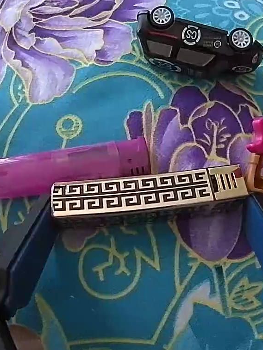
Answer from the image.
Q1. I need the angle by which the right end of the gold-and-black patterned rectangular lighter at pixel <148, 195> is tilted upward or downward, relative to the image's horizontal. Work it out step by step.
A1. Ends: right <246, 180>; left <50, 204>
Result: Upward by 7°

